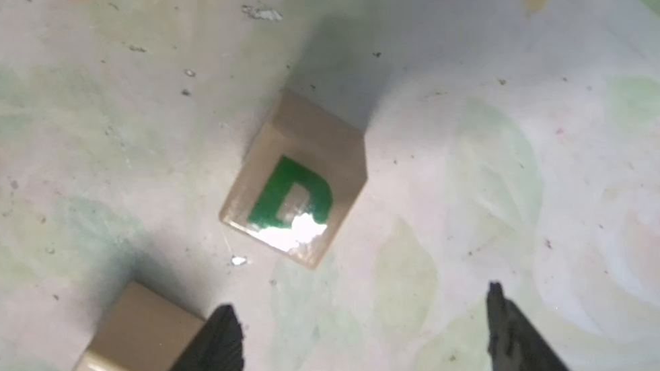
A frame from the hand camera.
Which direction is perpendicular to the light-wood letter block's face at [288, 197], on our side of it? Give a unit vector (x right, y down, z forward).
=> [-0.01, 0.46, -0.89]
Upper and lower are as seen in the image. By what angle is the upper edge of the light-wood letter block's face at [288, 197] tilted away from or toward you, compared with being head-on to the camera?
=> 29 degrees toward
